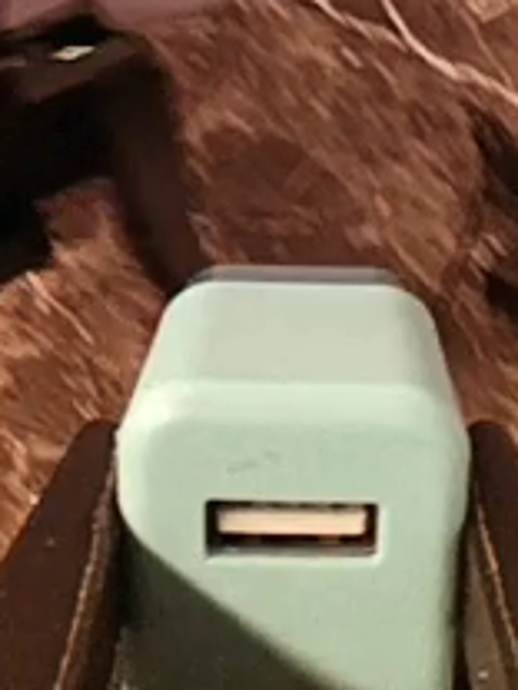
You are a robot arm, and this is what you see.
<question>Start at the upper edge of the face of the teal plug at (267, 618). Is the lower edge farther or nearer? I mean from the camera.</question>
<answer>Farther</answer>
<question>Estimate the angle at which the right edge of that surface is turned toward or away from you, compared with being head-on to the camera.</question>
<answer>1 degree toward me</answer>
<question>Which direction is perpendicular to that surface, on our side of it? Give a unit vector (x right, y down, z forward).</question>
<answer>(-0.02, 0.38, -0.93)</answer>
